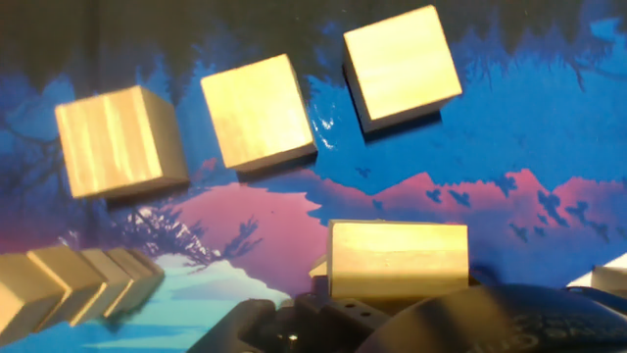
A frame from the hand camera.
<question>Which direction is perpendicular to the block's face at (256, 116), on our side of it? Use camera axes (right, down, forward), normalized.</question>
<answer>(-0.04, -0.05, -1.00)</answer>
